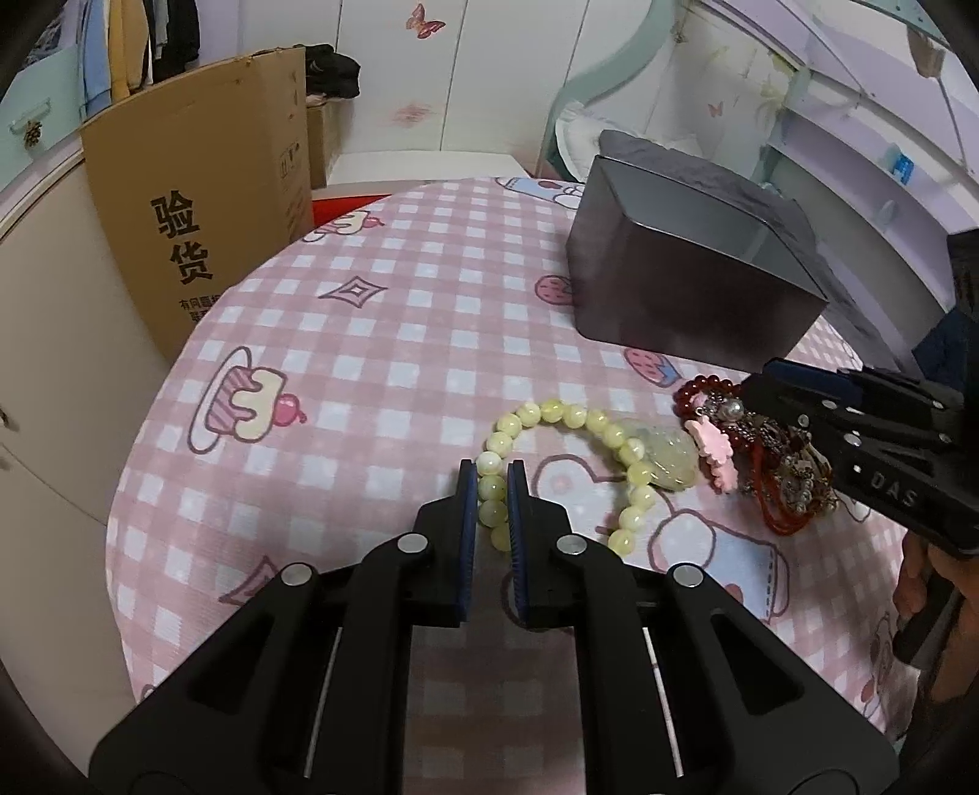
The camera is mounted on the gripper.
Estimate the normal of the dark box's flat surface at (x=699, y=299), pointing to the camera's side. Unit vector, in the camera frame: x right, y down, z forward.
[-0.08, 0.81, -0.59]
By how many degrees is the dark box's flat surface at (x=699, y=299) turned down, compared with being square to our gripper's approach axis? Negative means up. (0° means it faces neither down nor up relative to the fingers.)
36
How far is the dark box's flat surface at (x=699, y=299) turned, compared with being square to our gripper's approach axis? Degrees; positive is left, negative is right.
6
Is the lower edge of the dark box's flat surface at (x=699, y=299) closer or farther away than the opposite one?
Farther away
